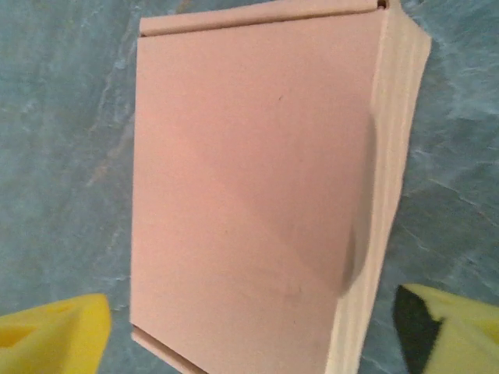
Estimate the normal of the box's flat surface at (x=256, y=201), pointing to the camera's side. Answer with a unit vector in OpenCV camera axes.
(-0.58, 0.09, -0.81)

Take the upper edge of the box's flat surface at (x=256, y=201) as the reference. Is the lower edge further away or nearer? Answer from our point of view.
Further away

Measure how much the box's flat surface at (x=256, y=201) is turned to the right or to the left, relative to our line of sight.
Left by 35°

